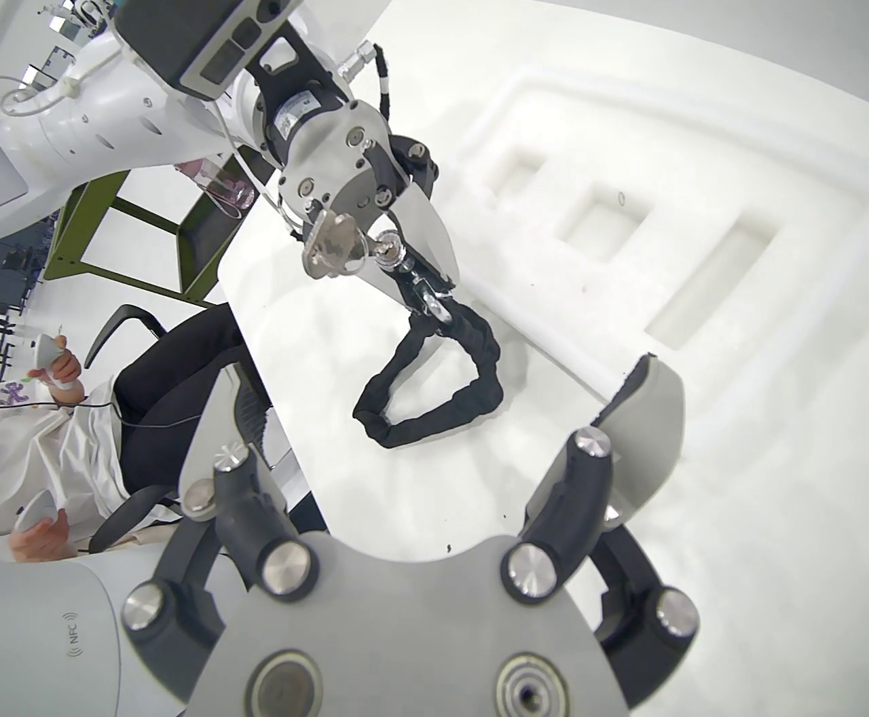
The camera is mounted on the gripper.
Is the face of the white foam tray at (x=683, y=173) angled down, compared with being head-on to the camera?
Nope.
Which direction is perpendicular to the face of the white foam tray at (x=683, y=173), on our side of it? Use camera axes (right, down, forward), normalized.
x=-0.50, y=-0.14, z=-0.86
